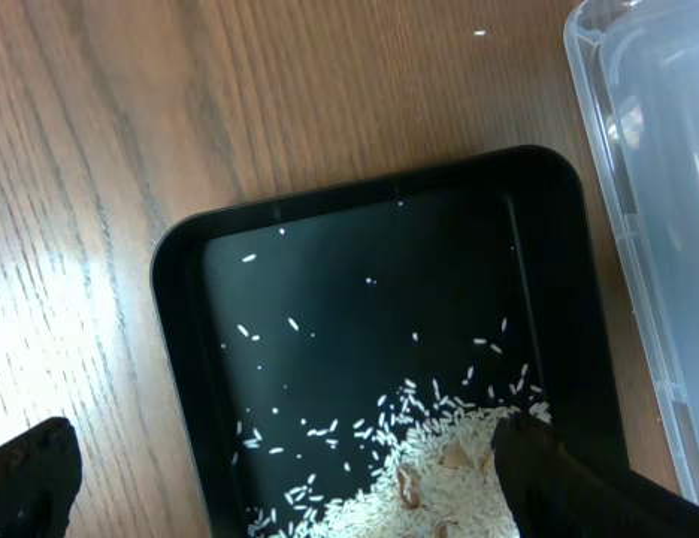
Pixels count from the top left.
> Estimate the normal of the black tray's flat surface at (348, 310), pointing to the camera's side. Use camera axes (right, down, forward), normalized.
(0.22, 0.06, -0.97)
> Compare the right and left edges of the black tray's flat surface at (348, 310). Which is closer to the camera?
the left edge
